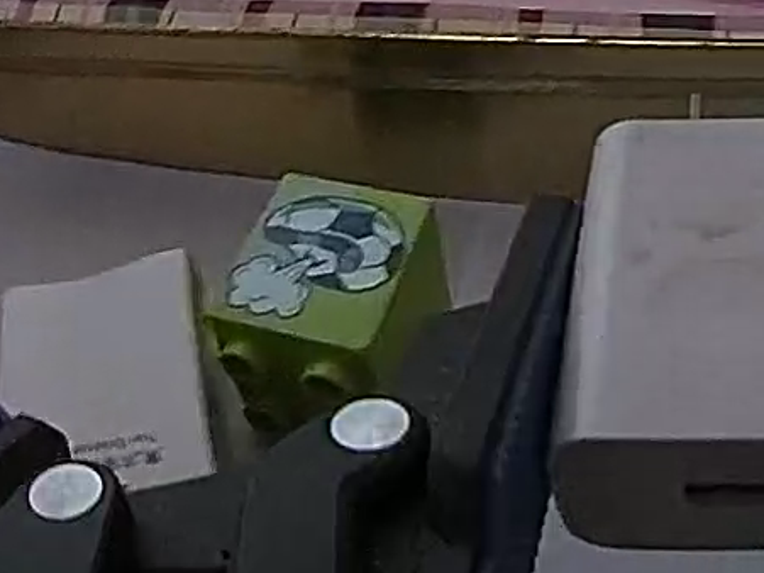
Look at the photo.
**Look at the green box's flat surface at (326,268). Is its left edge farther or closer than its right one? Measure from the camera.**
farther

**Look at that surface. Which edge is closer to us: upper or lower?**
the lower edge

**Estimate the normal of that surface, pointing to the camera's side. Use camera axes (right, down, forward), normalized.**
x=-0.14, y=-0.67, z=-0.73

